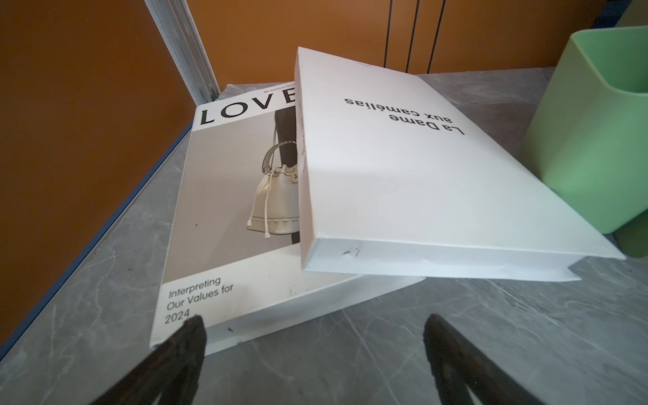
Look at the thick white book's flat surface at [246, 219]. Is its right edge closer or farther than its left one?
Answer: closer
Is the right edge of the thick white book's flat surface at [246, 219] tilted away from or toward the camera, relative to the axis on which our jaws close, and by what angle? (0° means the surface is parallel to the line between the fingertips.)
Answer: toward by 7°
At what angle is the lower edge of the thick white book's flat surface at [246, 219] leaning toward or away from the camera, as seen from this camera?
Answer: toward by 40°
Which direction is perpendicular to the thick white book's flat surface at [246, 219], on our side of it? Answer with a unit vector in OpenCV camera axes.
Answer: x=-0.08, y=-0.65, z=-0.75
